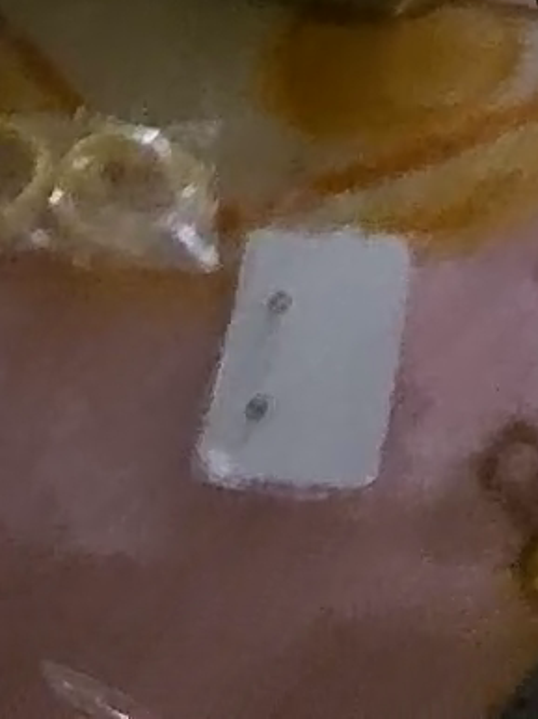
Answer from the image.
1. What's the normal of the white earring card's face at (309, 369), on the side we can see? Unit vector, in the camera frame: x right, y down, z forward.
x=0.06, y=-0.20, z=-0.98
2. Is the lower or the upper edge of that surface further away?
the upper edge
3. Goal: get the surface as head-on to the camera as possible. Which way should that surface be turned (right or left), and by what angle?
turn it 5° left
